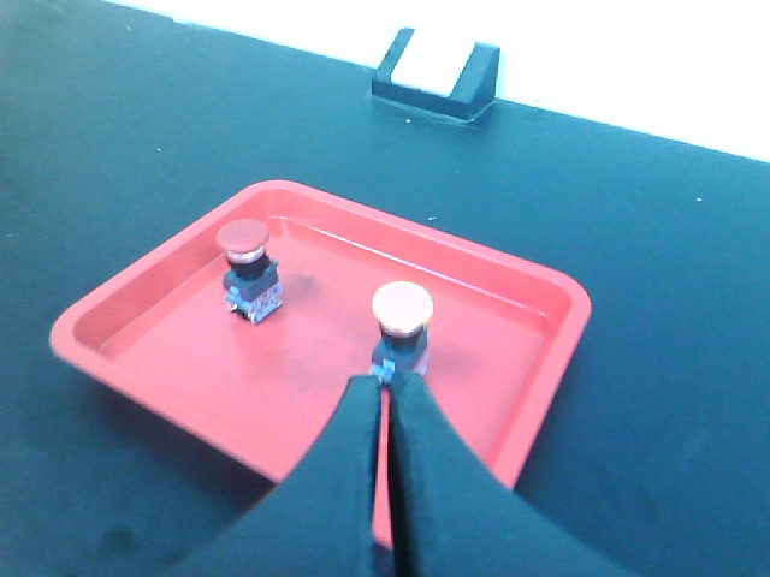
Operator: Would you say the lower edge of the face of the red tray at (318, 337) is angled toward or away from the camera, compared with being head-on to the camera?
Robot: Toward the camera
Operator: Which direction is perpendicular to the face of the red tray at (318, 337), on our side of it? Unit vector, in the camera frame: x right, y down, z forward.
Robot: [0.03, -0.75, -0.66]
